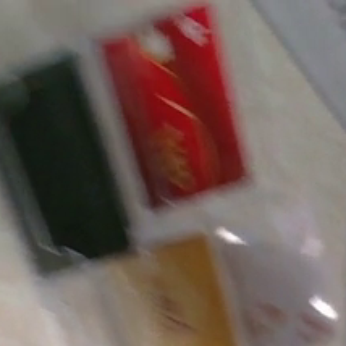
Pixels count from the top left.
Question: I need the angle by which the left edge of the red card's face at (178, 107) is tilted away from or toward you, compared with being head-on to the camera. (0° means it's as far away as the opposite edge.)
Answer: 0°

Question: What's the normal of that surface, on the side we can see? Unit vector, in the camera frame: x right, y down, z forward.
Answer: x=0.00, y=0.16, z=-0.99

